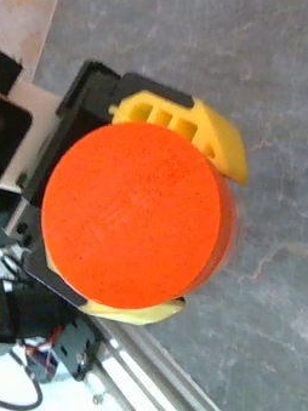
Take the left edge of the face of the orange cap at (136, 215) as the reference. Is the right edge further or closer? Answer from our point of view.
Closer.
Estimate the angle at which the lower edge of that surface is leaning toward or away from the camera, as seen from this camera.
2 deg toward.
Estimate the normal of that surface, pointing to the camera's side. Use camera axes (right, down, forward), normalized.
[-0.19, -0.06, -0.98]
